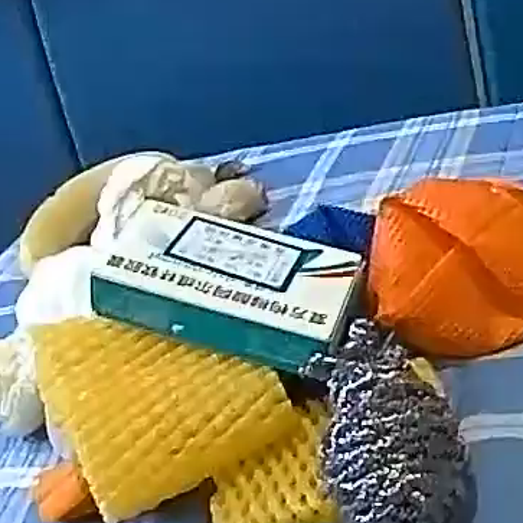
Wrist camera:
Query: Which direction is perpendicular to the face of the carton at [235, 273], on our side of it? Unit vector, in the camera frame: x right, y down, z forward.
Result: [0.07, -0.79, -0.61]
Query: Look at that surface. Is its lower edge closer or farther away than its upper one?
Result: closer
